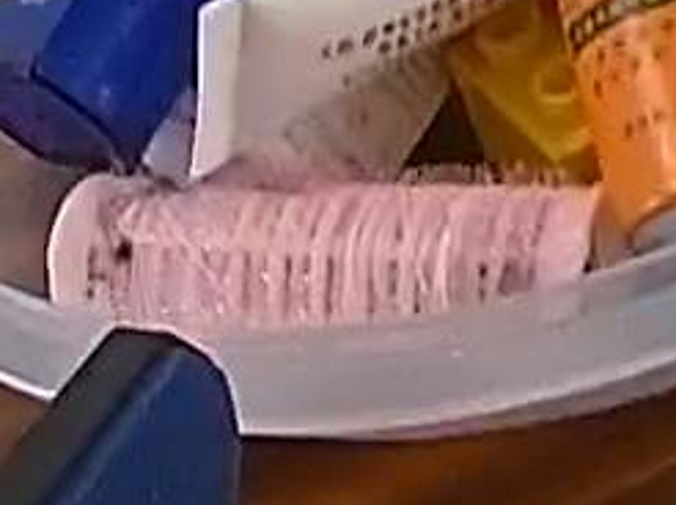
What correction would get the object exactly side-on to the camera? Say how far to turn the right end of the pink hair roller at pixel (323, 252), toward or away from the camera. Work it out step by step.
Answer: Ends: right (603, 233); left (45, 264)
Axis, left to right (right, down, forward): (0.92, -0.07, -0.39)
Result: turn it away from the camera by 24 deg
